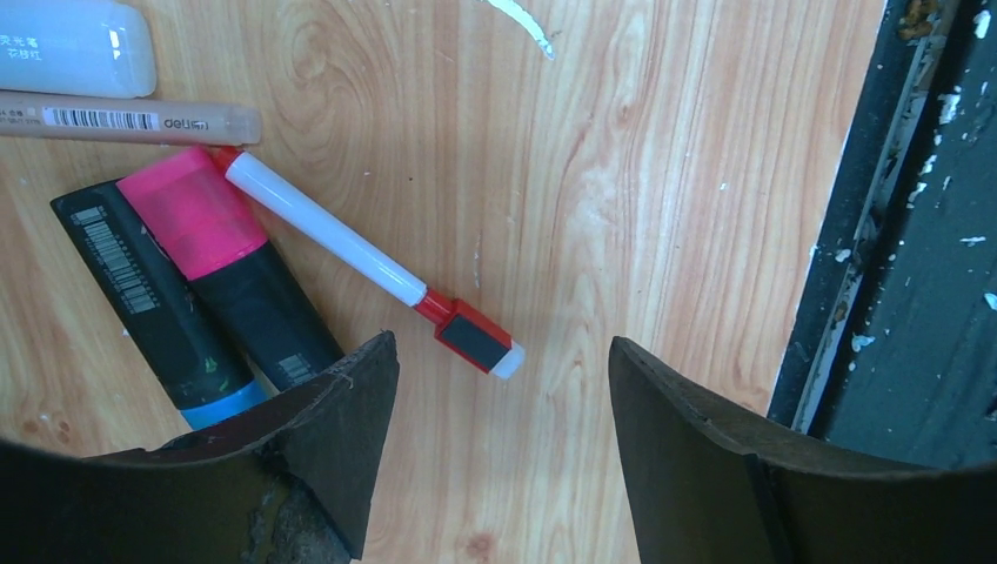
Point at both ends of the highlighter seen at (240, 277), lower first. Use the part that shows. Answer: (316, 377) and (155, 163)
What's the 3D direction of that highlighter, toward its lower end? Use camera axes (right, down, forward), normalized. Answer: (0.41, 0.82, 0.40)
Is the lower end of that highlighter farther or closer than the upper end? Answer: farther
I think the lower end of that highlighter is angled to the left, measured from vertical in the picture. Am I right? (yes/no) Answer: no
